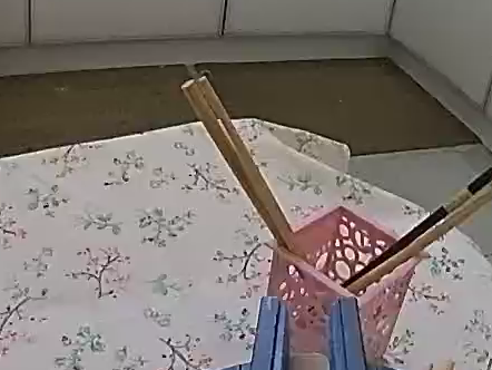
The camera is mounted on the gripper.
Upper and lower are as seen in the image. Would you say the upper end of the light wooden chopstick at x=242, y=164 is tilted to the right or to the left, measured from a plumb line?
to the left
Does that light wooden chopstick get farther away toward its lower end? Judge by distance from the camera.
yes
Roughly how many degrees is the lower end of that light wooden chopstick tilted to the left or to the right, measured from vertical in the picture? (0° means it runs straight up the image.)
to the right by 31 deg
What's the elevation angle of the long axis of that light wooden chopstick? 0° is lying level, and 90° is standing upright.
56 deg
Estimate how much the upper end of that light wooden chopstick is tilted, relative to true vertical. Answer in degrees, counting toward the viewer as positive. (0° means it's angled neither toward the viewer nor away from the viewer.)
-2
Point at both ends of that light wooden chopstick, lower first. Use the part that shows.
x=293, y=250 and x=191, y=78
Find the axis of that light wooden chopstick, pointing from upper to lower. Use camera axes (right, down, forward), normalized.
(0.46, 0.77, 0.45)
